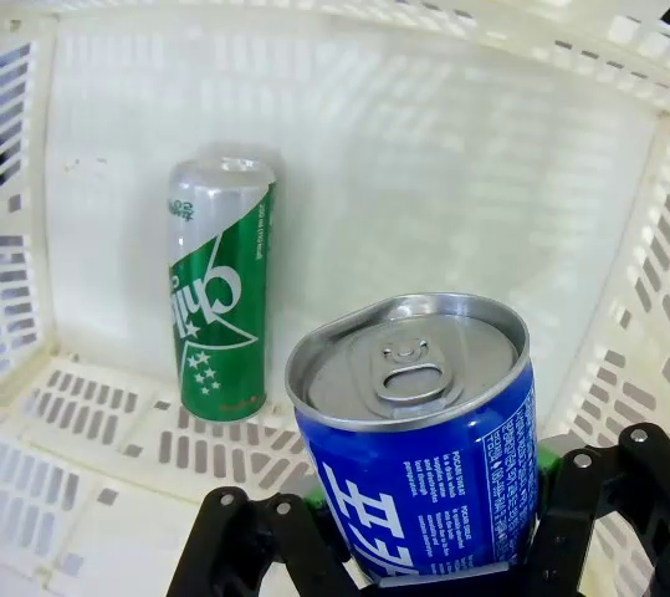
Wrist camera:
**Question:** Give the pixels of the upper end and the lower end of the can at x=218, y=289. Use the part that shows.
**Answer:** x=220, y=157 and x=226, y=421

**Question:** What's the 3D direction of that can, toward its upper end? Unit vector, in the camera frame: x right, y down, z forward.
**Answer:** (0.08, -0.91, -0.40)

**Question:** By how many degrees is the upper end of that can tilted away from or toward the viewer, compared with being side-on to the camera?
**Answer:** 25° toward

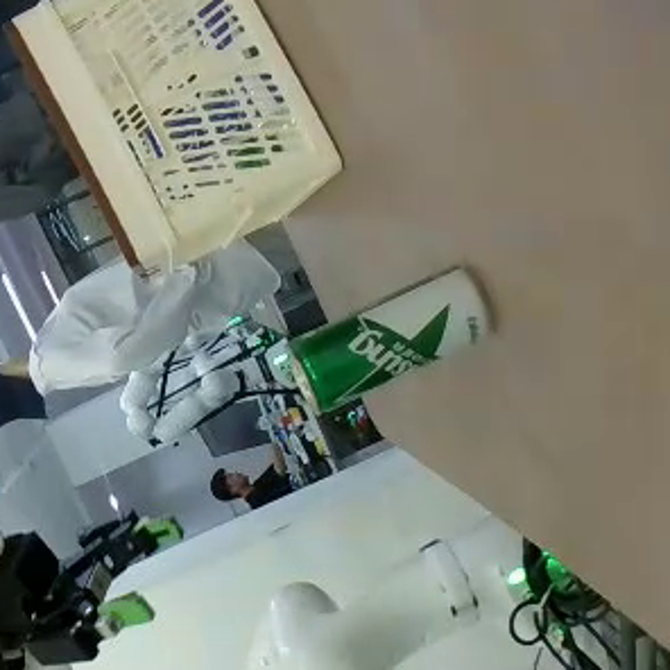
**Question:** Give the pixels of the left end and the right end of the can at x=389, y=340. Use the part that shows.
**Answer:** x=297, y=383 and x=482, y=298

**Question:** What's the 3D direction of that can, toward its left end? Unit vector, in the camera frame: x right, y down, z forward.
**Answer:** (-0.90, 0.42, -0.12)

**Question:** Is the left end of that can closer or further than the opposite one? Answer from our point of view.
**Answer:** Closer

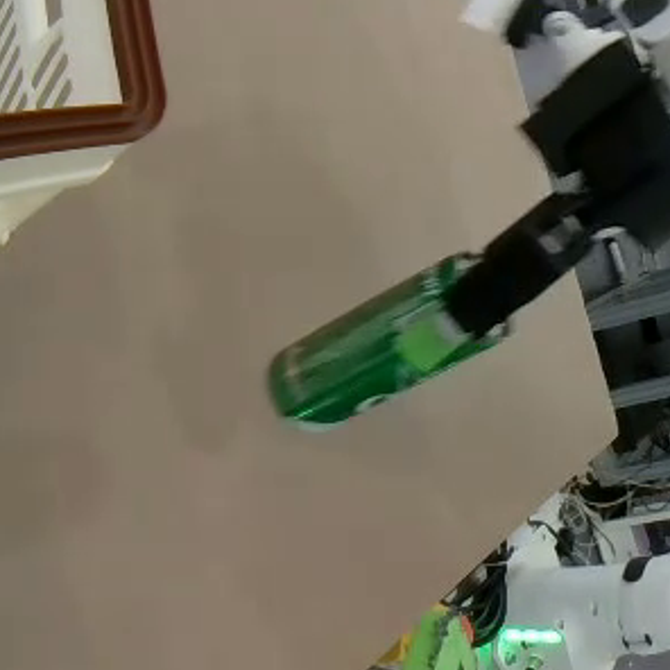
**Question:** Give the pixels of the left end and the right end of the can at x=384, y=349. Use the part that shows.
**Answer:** x=274, y=405 and x=495, y=295

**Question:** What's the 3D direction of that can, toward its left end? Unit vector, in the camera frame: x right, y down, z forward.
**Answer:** (-0.69, 0.36, 0.63)

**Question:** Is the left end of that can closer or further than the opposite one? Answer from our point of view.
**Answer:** Further

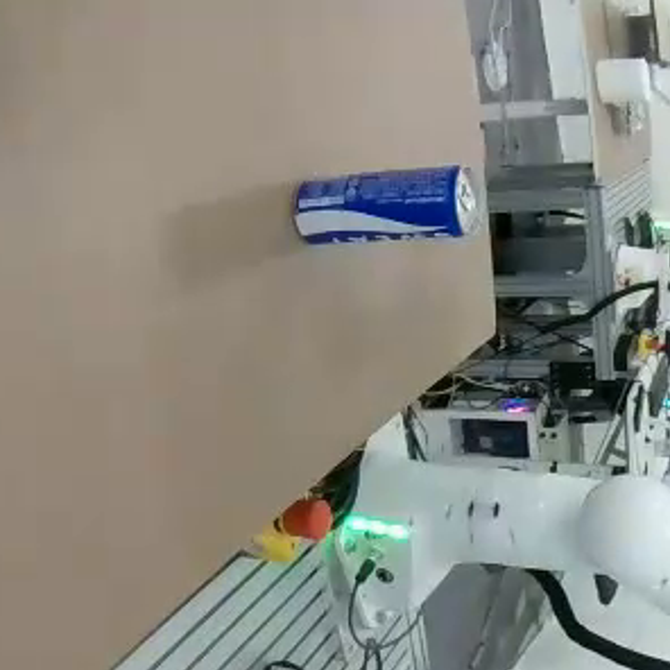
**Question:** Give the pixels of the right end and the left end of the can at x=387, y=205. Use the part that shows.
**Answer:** x=480, y=197 and x=294, y=216

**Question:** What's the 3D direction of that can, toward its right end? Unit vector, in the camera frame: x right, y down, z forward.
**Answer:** (0.89, -0.04, -0.46)

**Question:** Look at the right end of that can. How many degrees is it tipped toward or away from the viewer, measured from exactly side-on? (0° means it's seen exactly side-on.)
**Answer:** 23° toward

